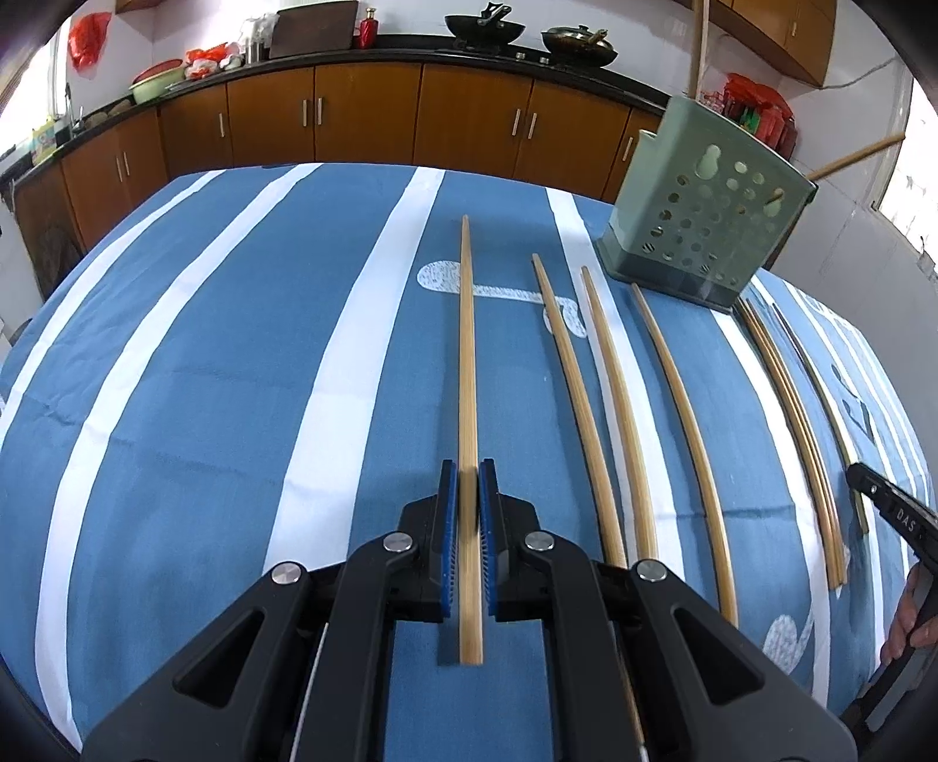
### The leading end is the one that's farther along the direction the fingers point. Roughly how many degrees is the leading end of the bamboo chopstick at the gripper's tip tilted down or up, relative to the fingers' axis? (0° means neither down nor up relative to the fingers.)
36 degrees up

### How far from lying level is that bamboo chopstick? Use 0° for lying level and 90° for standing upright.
0 degrees

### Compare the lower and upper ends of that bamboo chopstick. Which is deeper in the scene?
the upper end

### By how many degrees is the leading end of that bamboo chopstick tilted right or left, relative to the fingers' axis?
0 degrees

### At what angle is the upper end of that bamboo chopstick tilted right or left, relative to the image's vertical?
1 degree left

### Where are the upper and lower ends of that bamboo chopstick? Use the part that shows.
column 465, row 215 and column 470, row 664

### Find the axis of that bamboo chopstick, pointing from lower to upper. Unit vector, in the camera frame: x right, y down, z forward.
x=-0.01, y=-0.78, z=0.62

